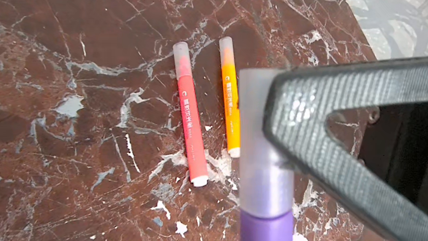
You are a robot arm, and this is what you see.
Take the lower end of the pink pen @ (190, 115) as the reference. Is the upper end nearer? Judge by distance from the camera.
No.

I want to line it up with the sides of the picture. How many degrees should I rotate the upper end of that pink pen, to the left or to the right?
Turn it right by 8 degrees.

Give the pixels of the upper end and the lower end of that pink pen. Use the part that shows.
(179, 42) and (200, 186)

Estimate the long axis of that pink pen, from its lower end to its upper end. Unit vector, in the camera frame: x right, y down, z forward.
[-0.17, -0.93, 0.34]

